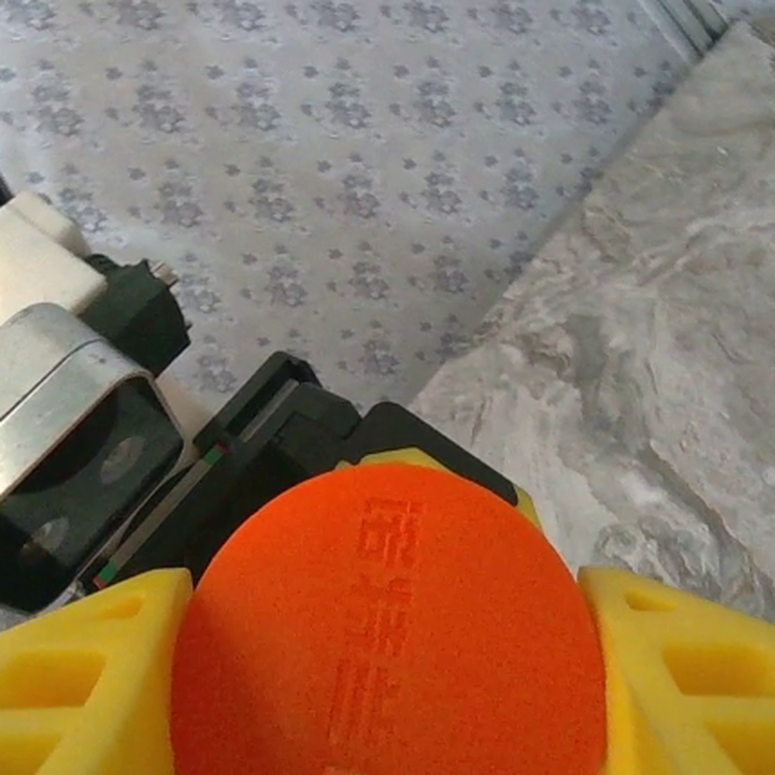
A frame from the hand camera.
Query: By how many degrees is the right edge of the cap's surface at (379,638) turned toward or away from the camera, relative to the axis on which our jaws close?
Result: 2° toward the camera.
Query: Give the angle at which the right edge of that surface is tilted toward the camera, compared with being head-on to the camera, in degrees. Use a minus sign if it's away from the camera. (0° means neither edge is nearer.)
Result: 3
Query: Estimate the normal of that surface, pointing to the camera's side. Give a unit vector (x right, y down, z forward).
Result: x=-0.04, y=-0.45, z=-0.89
